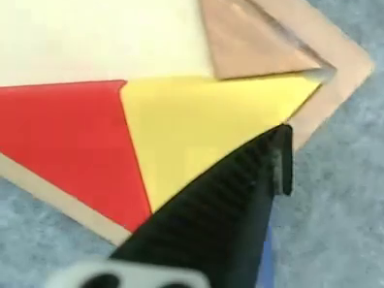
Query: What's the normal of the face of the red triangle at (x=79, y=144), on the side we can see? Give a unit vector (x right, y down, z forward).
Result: [-0.26, 0.50, -0.82]
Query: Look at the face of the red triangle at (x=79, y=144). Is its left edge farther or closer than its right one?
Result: Farther.
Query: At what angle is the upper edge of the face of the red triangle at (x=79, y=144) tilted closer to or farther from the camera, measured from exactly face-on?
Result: Closer to the camera by 33°.
